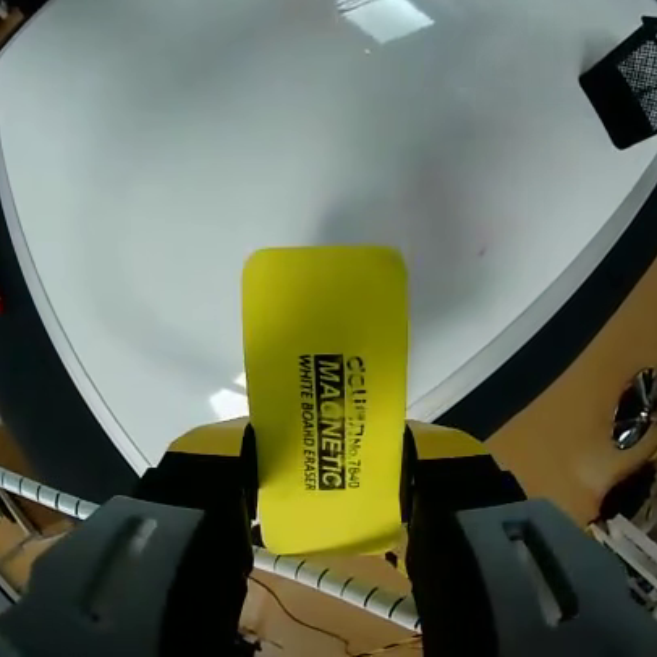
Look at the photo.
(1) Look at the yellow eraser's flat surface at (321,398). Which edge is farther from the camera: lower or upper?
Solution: The lower edge.
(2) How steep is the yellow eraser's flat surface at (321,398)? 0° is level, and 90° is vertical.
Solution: 4°.
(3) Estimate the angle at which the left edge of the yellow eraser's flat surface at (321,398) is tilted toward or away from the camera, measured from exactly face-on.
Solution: 1° away from the camera.
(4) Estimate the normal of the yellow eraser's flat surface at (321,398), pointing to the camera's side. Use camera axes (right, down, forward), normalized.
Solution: x=0.00, y=0.08, z=-1.00
